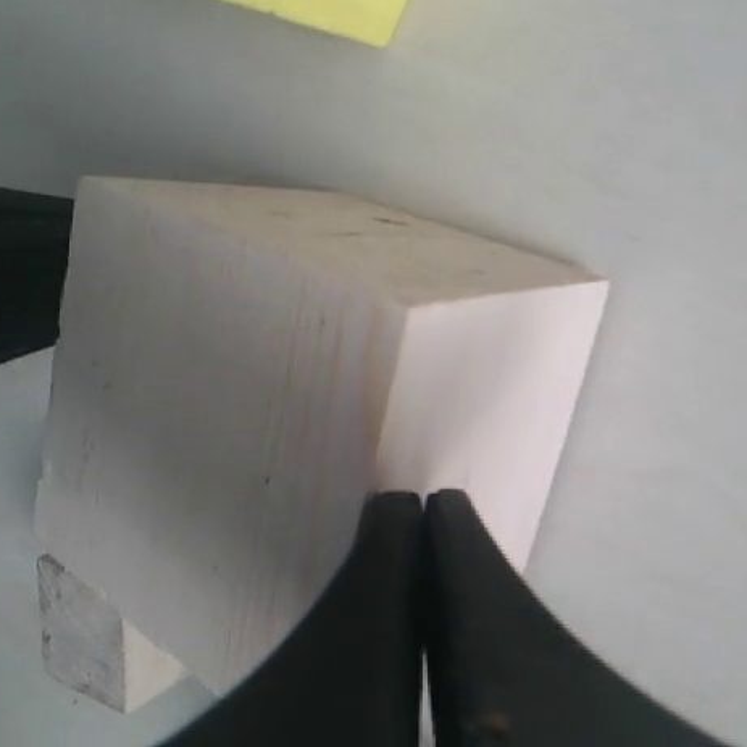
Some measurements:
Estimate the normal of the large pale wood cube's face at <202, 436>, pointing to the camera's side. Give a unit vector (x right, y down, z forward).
(-0.60, 0.12, -0.79)
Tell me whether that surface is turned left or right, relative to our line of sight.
Left.
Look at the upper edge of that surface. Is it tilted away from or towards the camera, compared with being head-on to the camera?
Towards.
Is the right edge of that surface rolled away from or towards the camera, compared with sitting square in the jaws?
Towards.
